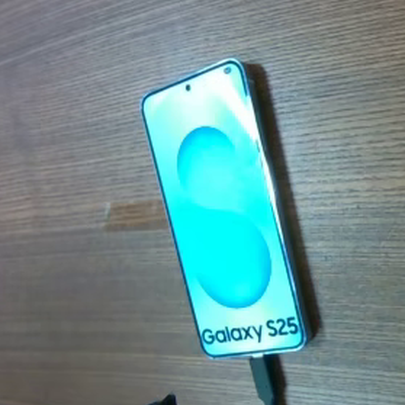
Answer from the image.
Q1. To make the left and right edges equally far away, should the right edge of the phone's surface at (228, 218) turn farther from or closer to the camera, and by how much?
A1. Turn it 39° farther from the camera

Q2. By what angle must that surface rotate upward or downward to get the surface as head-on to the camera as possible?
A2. Turn it 6° upward

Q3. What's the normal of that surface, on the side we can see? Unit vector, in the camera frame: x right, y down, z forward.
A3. x=-0.67, y=0.05, z=-0.74

